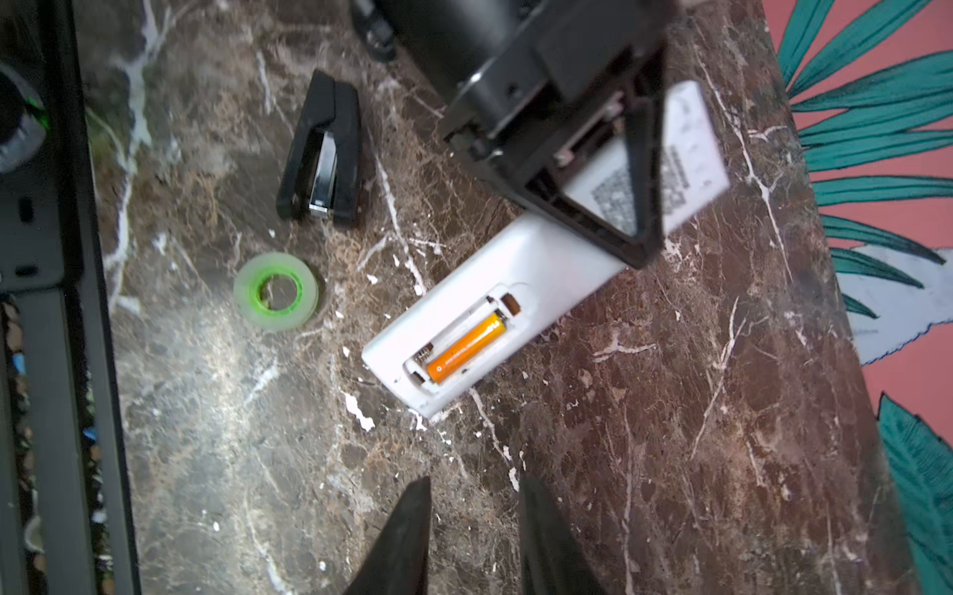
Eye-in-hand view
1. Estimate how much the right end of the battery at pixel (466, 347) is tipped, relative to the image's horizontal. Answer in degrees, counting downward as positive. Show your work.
Ends: right (502, 320); left (430, 376)
Result: -38
